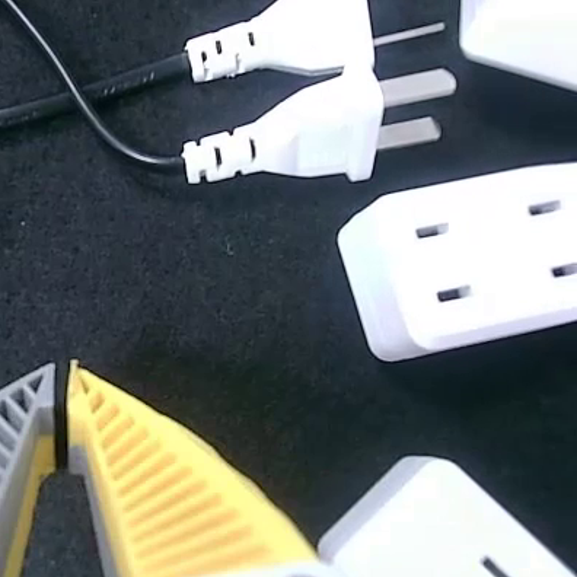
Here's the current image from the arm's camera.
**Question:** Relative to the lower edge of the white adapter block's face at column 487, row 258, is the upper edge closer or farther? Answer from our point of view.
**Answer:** Farther.

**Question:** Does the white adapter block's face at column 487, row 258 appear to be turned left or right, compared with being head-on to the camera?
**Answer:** Right.

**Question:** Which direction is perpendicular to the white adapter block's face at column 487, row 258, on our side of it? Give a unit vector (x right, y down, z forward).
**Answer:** (0.21, -0.19, -0.96)

